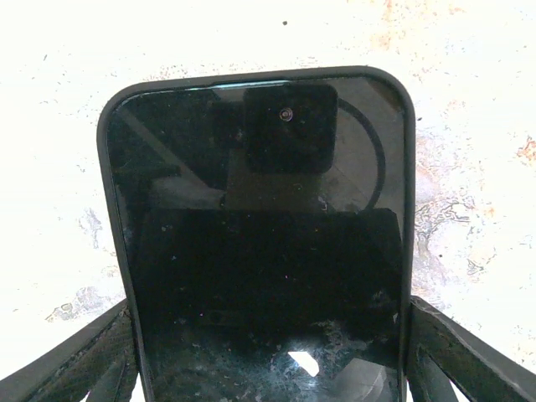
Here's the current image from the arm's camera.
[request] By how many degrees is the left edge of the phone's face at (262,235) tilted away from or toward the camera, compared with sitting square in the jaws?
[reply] 0 deg
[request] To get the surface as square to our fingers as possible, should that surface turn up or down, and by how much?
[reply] turn it down by 16 deg
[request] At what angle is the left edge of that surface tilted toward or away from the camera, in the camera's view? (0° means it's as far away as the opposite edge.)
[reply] away by 1 deg
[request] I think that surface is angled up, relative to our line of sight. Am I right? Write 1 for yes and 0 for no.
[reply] 0
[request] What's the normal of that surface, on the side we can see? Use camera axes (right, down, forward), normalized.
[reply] [0.00, 0.20, -0.98]
